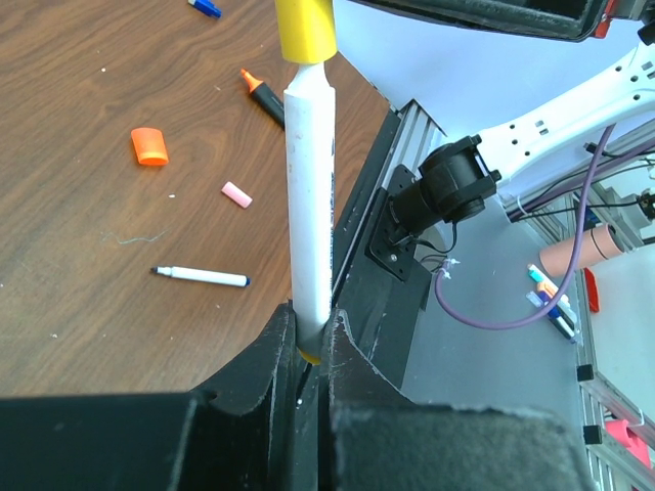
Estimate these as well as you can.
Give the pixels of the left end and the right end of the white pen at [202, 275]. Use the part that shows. [151, 269] and [250, 281]
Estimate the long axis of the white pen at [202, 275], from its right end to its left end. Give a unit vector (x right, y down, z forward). [-0.81, -0.16, -0.57]
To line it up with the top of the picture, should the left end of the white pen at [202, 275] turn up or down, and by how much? turn it down by 7 degrees
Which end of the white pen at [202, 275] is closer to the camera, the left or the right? left
